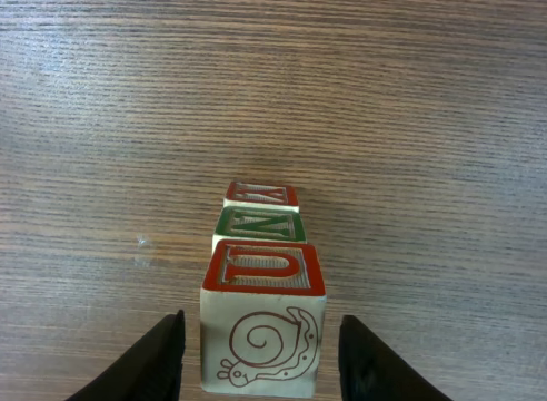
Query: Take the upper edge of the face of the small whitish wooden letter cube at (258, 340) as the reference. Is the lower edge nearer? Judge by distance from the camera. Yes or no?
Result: no
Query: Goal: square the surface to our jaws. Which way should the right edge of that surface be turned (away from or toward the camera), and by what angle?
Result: turn it 1° toward the camera
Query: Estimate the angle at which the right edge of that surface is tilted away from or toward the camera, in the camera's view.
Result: 1° away
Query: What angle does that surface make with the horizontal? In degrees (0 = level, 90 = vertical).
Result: 3°
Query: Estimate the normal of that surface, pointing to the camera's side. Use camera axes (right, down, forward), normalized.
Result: x=0.05, y=0.27, z=-0.96
